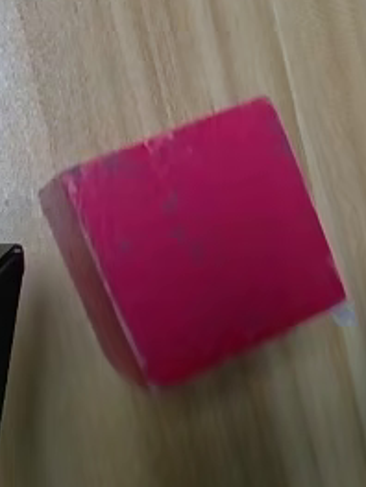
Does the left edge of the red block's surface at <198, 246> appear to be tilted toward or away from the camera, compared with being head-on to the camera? toward the camera
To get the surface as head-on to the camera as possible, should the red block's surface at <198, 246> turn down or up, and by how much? turn it down by 4 degrees
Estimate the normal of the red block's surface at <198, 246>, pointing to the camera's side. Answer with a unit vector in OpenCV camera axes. x=0.27, y=-0.07, z=-0.96
